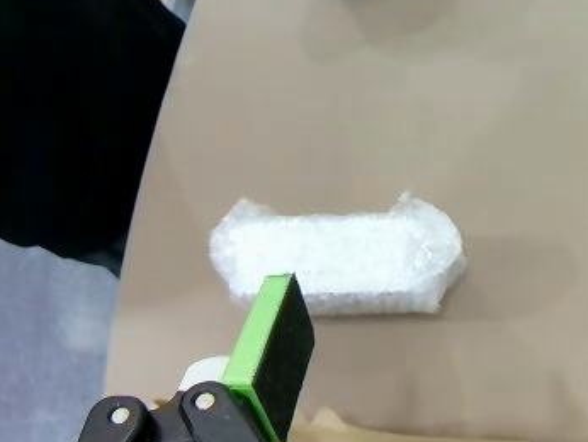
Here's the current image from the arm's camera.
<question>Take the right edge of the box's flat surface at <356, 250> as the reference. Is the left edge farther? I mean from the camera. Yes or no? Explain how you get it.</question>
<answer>Normal (right, down, forward): [-0.38, -0.30, -0.87]
Result: Yes</answer>
